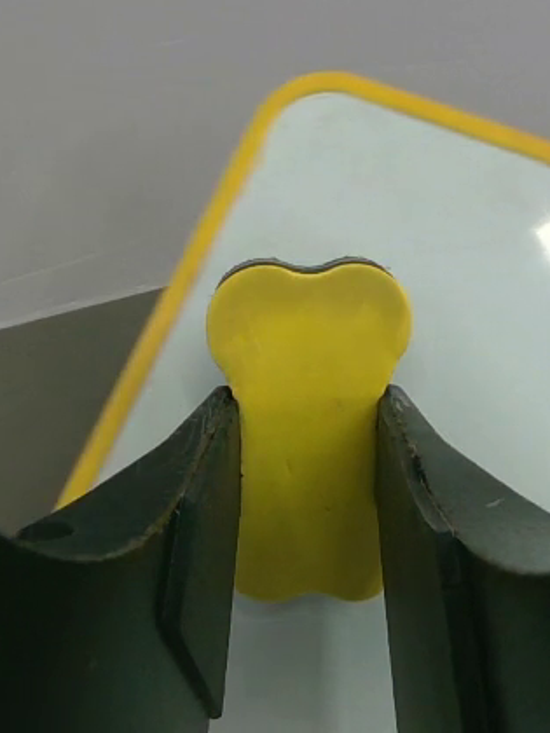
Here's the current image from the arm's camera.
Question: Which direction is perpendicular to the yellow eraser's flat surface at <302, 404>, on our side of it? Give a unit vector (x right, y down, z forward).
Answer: x=-0.07, y=0.22, z=-0.97

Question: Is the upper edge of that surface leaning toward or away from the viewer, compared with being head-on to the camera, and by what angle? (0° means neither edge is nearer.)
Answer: Toward by 16°

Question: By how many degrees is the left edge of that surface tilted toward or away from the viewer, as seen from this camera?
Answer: Away by 1°

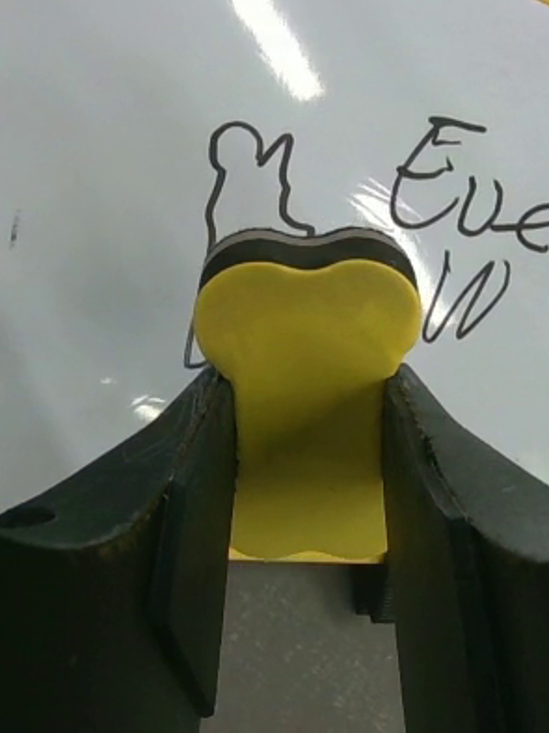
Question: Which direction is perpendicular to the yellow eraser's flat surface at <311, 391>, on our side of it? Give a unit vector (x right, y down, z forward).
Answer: x=-0.03, y=0.49, z=-0.87

